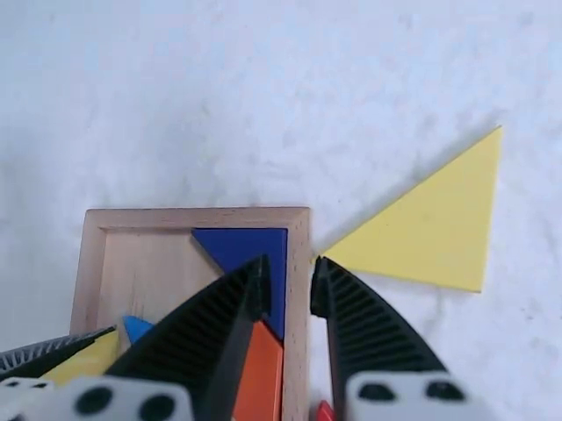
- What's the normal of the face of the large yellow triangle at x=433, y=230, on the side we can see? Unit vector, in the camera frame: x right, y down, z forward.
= x=-0.24, y=-0.14, z=-0.96
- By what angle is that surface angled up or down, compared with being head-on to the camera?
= 5 deg up
